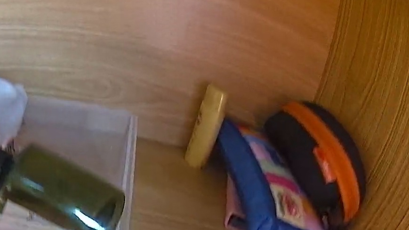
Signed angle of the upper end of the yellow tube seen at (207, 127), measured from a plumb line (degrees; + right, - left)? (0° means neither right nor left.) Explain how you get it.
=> Ends: upper (218, 86); lower (194, 168)
Axis, lower to upper (right, down, forward): x=0.29, y=-0.92, z=-0.26
Up: x=0.33, y=-0.91, z=-0.26
Result: -2
